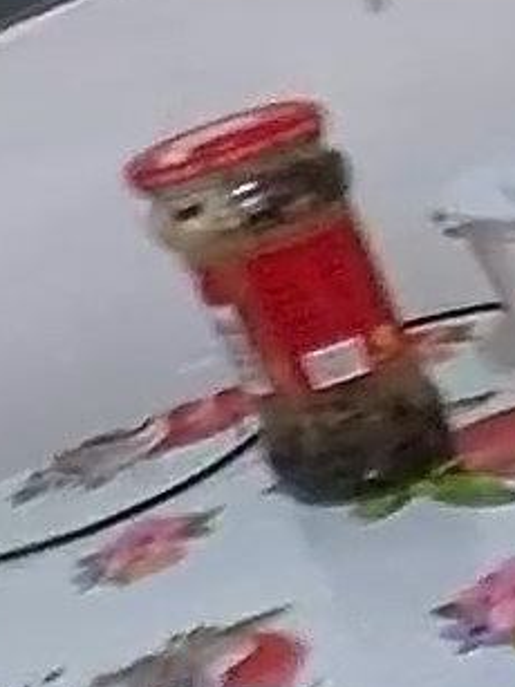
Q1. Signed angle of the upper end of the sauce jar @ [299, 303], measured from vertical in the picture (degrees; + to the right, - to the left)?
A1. -23

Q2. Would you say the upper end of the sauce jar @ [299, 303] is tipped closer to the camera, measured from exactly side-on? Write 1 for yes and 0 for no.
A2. 1

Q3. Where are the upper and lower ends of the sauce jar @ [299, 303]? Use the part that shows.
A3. [216, 119] and [376, 492]

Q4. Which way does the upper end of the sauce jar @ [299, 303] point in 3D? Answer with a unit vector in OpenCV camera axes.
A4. (-0.35, -0.90, -0.27)

